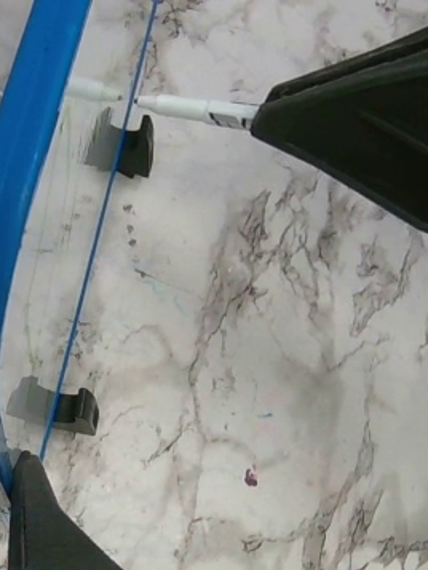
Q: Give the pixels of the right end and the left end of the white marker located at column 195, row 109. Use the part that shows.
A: column 256, row 118 and column 136, row 101
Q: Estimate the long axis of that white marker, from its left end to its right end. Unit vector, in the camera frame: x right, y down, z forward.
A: (0.96, 0.25, -0.11)
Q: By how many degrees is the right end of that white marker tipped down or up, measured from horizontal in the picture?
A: down by 8 deg
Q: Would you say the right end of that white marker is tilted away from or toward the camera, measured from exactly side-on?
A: toward the camera
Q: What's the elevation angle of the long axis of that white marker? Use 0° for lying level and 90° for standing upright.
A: 36 deg
